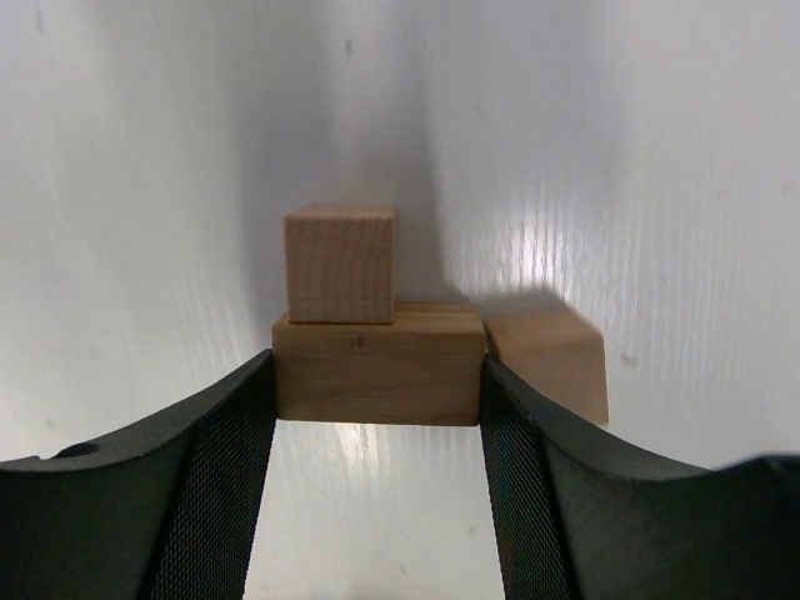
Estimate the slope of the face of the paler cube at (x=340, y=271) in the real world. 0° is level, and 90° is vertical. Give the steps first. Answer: Normal (right, down, forward): x=-0.01, y=0.24, z=-0.97
Up: x=0.00, y=0.29, z=-0.96
Result: 3°
